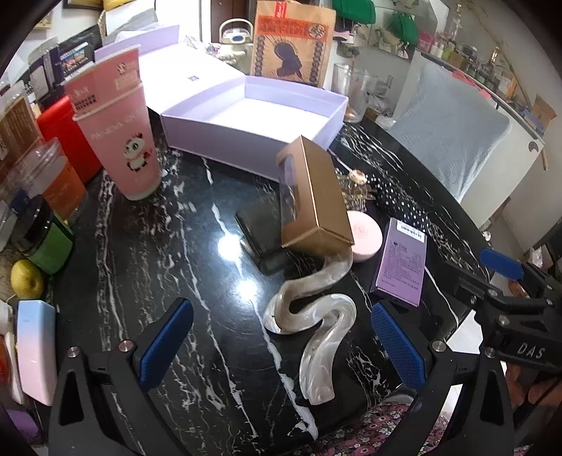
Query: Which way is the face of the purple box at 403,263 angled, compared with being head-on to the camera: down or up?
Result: Up
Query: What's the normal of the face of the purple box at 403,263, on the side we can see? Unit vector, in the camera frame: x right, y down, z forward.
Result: [0.07, -0.57, -0.82]
